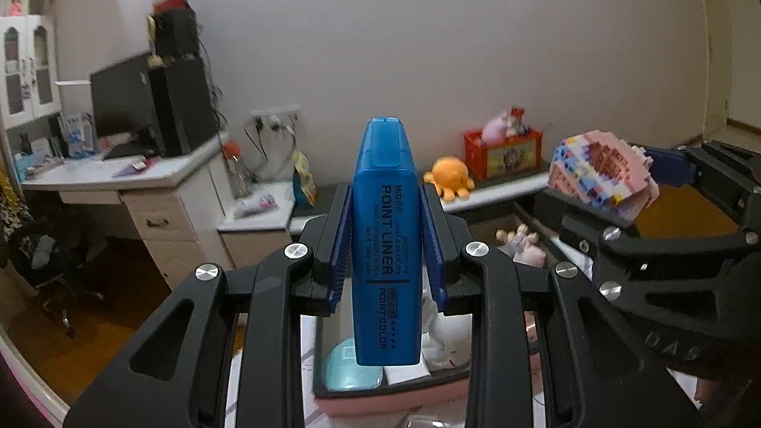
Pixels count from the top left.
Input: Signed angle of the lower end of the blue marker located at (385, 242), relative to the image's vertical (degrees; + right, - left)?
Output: 1
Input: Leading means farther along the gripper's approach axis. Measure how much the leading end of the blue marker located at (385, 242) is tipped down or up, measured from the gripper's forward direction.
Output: 46° up
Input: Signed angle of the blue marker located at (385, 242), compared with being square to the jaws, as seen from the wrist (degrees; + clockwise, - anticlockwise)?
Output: -1
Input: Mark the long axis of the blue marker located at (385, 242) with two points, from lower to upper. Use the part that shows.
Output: (388, 365) and (383, 117)
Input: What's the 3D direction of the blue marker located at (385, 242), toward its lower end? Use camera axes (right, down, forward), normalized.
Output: x=0.02, y=0.99, z=-0.16
